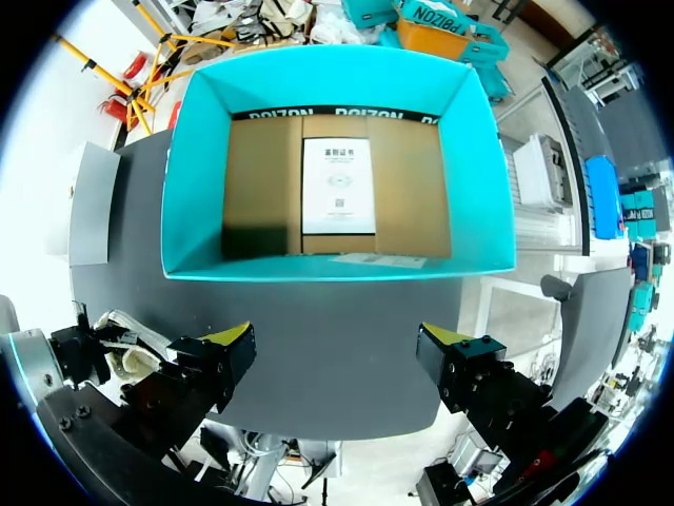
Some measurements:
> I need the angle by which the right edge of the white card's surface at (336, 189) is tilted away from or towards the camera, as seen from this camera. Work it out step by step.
Normal (right, down, forward): x=0.01, y=0.03, z=-1.00
Result: 0°.
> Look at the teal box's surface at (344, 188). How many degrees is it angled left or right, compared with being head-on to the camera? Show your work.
Normal (right, down, forward): x=0.01, y=0.03, z=-1.00
Result: 2° right.
